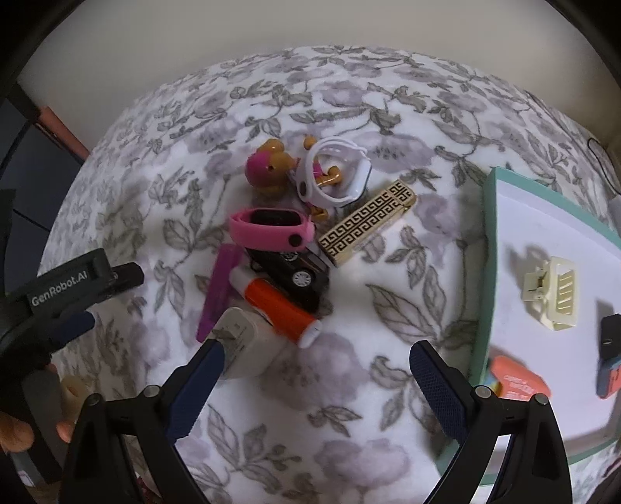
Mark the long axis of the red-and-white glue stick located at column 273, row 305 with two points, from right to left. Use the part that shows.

column 315, row 339 and column 232, row 269

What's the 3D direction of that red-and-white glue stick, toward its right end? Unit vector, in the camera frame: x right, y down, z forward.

[0.73, 0.44, -0.53]

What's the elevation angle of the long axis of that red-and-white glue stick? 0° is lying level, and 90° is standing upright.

11°

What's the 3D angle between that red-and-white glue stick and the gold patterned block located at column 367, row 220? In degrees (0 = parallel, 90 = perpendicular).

76°

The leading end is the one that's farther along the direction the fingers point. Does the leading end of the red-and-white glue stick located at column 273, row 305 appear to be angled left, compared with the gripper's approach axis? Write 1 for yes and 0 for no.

1

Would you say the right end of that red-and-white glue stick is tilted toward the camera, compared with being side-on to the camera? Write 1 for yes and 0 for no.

1

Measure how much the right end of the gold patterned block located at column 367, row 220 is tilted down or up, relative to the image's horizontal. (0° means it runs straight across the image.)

up by 38°

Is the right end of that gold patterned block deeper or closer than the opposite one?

deeper

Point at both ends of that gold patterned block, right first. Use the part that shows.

column 409, row 187 and column 325, row 254

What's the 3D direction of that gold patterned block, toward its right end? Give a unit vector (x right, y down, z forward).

[0.78, -0.62, 0.09]

